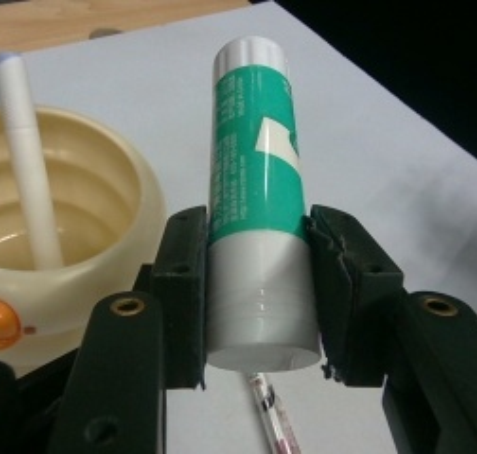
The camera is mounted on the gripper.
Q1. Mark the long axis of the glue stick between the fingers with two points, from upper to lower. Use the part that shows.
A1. (255,36) and (255,371)

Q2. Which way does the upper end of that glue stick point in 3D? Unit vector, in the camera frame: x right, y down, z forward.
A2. [0.02, -0.86, 0.52]

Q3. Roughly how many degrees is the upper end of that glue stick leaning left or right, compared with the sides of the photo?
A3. 0 degrees

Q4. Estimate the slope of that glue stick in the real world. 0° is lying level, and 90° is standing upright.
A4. 6 degrees

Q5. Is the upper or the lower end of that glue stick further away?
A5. upper

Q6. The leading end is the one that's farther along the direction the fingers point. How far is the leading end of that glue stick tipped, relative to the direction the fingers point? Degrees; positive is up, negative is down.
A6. 42

